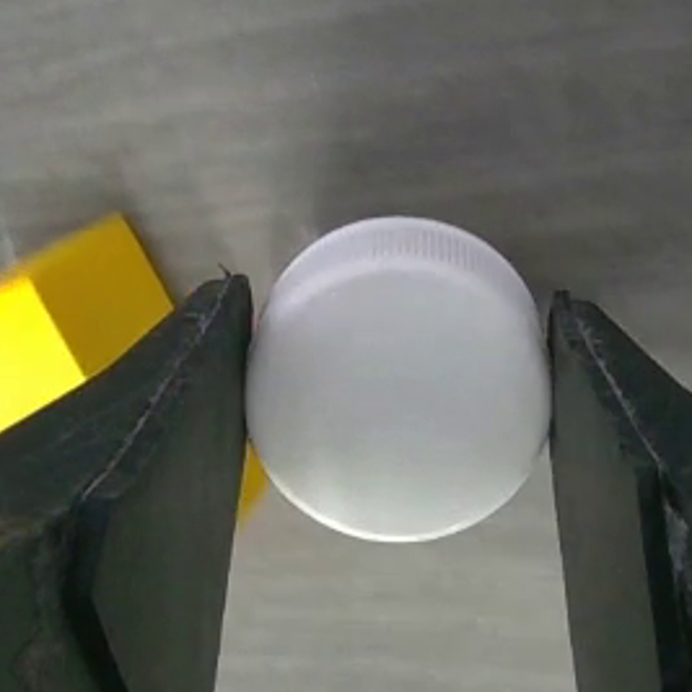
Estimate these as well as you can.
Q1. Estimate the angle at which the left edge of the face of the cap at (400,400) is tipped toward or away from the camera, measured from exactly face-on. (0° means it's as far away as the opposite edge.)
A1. Away by 4°

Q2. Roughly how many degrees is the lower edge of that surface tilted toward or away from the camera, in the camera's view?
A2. Away by 20°

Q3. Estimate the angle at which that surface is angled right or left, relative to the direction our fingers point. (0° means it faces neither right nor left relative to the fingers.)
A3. Left by 3°

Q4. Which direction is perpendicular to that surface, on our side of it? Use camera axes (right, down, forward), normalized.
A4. [-0.11, 0.29, -0.95]

